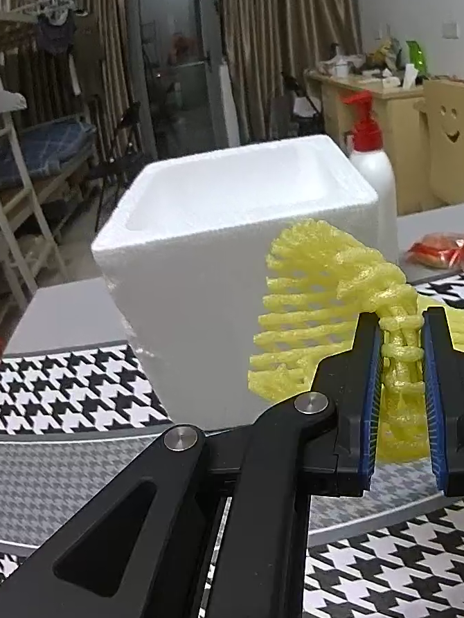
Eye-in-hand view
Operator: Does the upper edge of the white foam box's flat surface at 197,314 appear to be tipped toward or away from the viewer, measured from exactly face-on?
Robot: toward the viewer
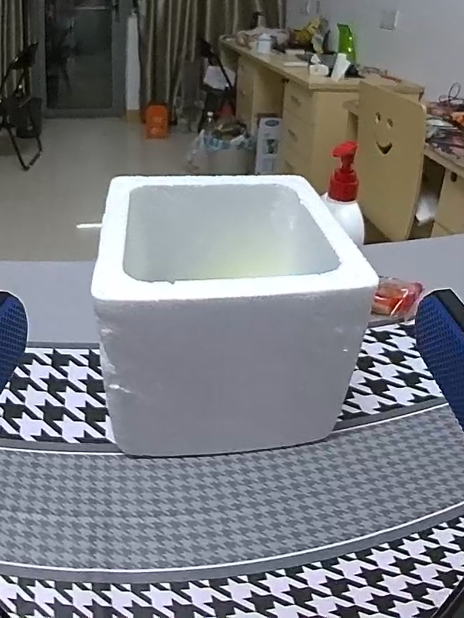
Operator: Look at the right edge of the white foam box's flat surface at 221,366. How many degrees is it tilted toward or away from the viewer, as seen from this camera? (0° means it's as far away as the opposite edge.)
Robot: away from the viewer by 11°
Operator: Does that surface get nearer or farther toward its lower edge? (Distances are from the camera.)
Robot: farther
